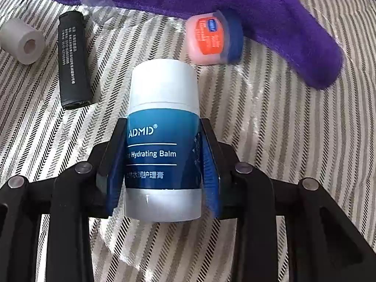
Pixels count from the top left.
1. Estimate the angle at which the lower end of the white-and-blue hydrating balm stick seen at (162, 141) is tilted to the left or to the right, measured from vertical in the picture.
Left by 1°.
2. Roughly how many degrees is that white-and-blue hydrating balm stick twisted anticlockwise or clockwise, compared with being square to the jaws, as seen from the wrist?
Clockwise by 1°.
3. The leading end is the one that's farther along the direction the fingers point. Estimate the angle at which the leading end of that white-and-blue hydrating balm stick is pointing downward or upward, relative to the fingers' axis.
Up by 52°.
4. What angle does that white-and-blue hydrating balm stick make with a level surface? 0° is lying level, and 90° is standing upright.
5°.
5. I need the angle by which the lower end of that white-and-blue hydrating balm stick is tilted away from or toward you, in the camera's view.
Toward by 6°.
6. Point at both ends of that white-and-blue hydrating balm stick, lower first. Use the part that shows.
(161, 221) and (164, 59)
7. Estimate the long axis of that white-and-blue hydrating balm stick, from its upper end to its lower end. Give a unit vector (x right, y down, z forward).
x=0.01, y=1.00, z=-0.09
